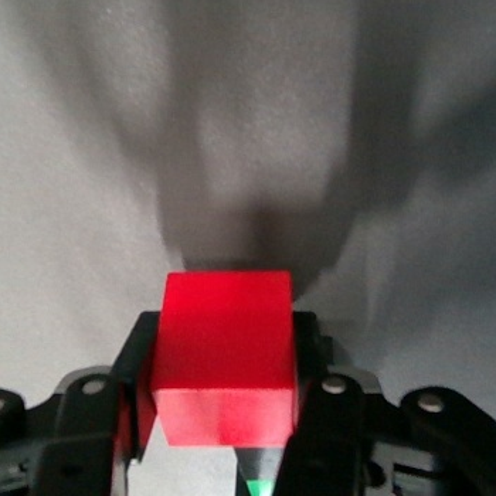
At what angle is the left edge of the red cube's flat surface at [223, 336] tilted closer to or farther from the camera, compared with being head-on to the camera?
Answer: 4 degrees farther
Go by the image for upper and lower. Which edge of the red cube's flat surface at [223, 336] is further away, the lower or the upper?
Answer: Upper
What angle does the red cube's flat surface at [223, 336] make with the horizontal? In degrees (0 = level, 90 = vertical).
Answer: 86 degrees
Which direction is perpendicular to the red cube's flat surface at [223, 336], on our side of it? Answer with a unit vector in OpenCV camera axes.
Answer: (-0.02, -0.61, -0.79)
